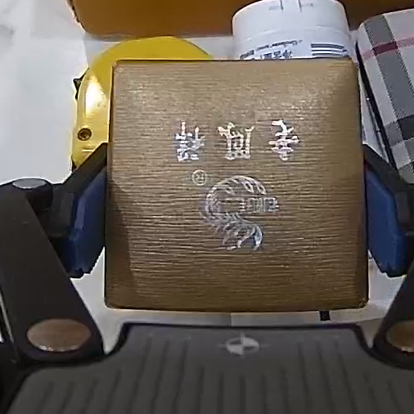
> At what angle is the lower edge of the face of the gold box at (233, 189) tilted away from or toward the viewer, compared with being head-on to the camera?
Toward by 5°
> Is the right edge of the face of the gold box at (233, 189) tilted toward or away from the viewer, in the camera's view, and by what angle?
Toward by 3°
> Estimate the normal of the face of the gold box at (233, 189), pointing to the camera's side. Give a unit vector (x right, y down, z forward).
x=-0.09, y=-0.05, z=-0.99
